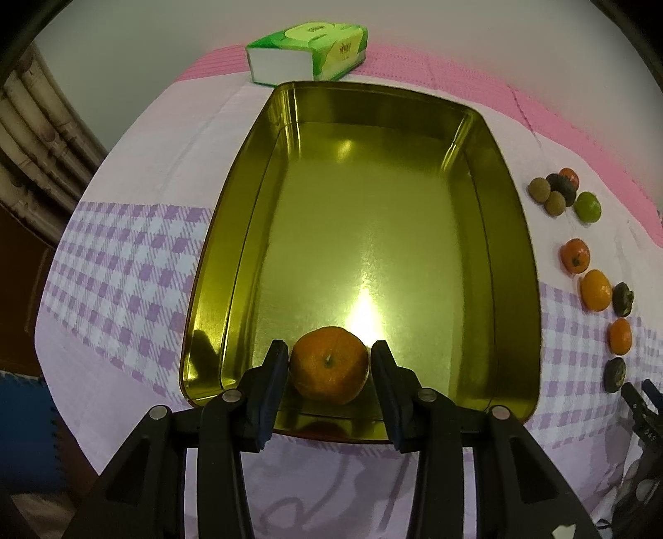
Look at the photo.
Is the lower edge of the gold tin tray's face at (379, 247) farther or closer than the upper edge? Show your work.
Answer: Normal (right, down, forward): [0.01, -0.35, -0.94]
Result: Closer.
